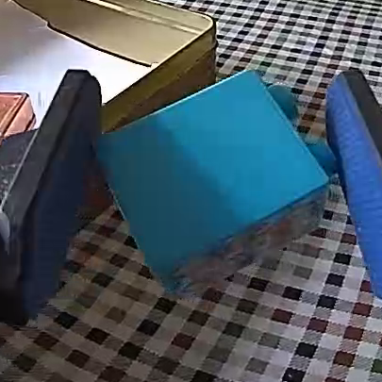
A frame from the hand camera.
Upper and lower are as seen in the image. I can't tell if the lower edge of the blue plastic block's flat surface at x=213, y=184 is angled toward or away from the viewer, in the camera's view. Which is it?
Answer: toward
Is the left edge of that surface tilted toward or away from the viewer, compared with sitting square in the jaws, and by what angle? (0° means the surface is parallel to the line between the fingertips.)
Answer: 1° away
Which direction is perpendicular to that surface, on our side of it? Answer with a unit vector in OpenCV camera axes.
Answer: x=-0.05, y=-0.36, z=-0.93
